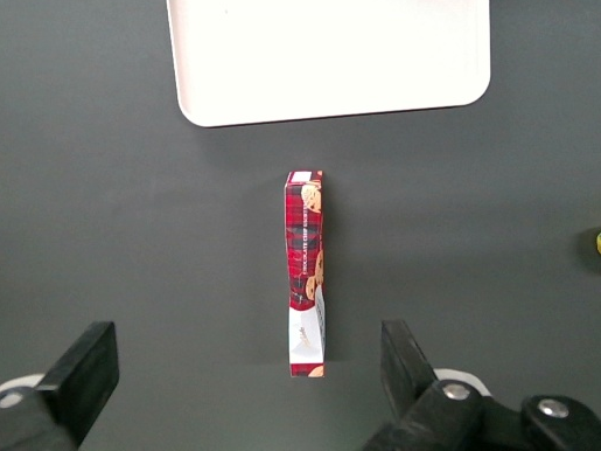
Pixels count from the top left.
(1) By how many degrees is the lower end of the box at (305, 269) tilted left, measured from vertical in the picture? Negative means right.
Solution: -3
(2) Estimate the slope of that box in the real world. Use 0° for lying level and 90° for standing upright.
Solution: 4 deg
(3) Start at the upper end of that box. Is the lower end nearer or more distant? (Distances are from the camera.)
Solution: More distant
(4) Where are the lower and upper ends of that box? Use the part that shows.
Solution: (310, 376) and (300, 170)
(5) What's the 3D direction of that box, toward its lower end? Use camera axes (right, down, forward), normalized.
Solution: x=0.04, y=0.94, z=0.33
